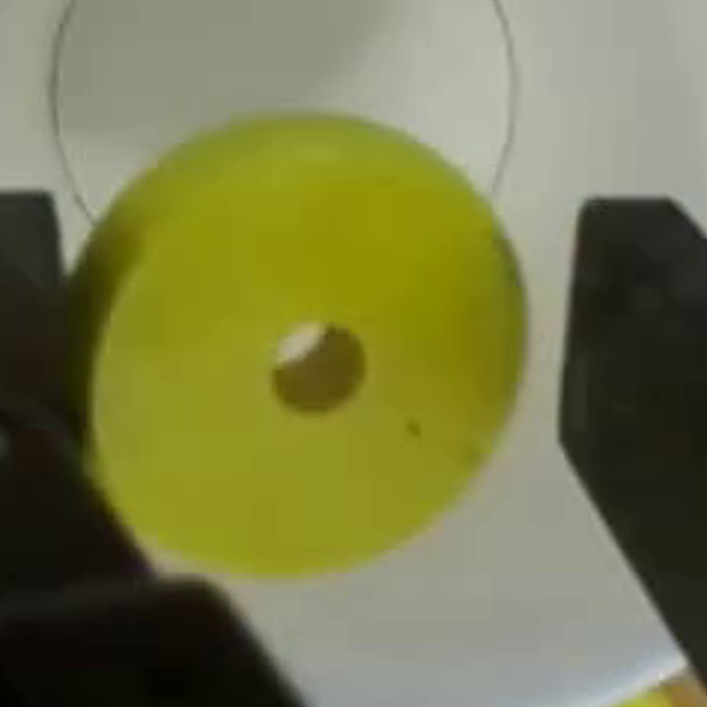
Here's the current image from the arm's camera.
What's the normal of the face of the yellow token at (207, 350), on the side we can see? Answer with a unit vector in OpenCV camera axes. (0.07, 0.41, -0.91)
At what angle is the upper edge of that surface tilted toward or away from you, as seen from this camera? 24 deg toward me
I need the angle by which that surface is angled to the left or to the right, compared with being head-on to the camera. 0 deg
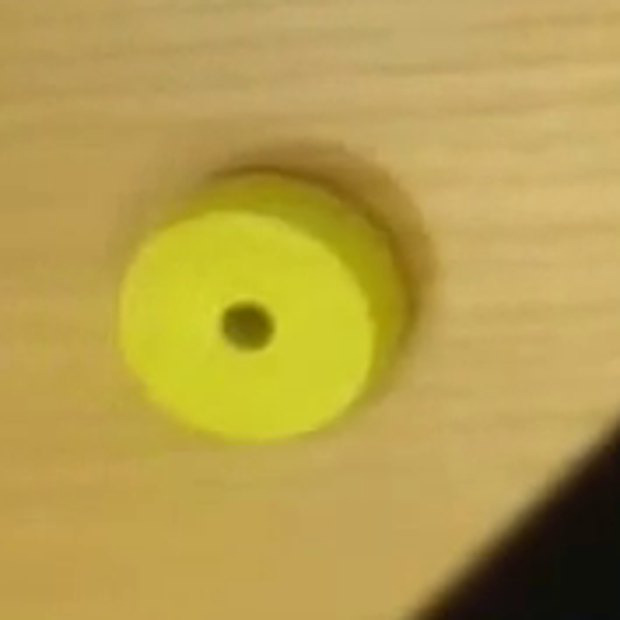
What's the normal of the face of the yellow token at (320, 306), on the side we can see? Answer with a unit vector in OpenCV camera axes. (-0.42, 0.49, -0.77)
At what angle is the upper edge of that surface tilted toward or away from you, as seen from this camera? 32 deg toward me
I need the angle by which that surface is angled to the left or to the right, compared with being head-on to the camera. 29 deg to the left
